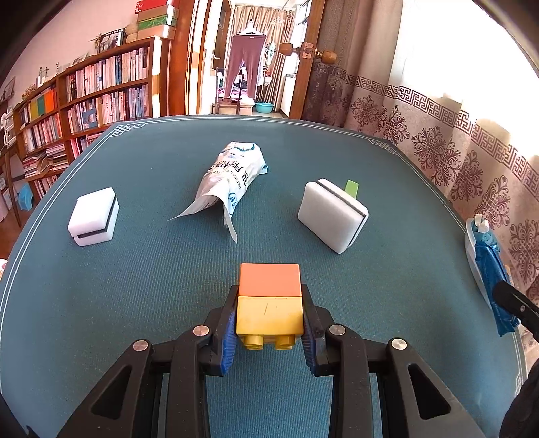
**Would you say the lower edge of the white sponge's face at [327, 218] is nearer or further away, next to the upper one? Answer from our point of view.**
further away

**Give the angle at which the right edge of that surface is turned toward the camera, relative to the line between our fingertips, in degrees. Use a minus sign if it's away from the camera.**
49

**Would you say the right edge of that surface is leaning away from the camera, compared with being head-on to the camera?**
no

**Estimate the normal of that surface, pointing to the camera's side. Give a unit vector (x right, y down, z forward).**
[-0.75, 0.39, -0.53]

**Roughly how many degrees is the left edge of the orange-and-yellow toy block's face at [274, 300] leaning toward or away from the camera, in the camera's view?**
toward the camera by 4°

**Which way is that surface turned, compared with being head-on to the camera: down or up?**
up

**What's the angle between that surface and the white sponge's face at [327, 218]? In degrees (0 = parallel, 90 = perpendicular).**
83°

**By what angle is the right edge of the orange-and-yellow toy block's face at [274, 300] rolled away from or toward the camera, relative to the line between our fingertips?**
away from the camera by 2°

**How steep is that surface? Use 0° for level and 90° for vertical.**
8°

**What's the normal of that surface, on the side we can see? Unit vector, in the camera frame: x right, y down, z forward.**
[0.05, -0.64, -0.76]

